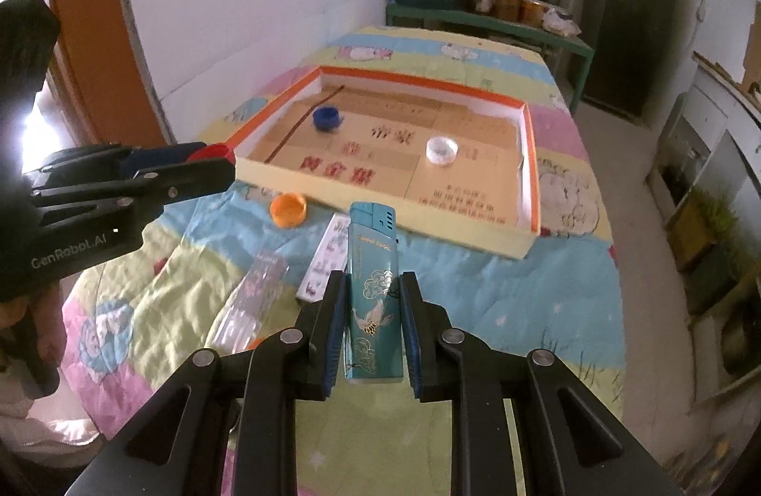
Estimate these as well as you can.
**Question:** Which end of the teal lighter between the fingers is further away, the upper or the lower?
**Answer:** upper

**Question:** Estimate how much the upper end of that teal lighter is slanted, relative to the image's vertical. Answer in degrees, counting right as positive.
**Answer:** -1

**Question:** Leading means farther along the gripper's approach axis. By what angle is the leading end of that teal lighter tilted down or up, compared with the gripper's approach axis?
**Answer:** 41° up

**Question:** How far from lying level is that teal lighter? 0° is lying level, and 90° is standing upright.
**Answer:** 9°

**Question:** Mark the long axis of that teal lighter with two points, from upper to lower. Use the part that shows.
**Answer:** (371,202) and (374,382)

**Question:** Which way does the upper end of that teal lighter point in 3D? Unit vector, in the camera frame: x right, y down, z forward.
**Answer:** [-0.03, -0.91, 0.42]

